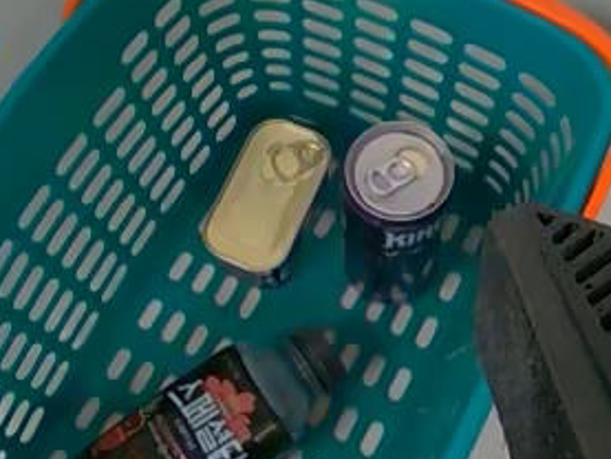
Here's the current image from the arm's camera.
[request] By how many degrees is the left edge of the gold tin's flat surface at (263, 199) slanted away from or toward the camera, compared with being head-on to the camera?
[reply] 6° away from the camera
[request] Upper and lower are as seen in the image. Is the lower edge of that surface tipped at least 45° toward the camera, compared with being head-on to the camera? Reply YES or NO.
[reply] NO
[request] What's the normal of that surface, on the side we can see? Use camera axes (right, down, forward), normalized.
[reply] [-0.05, -0.33, -0.94]
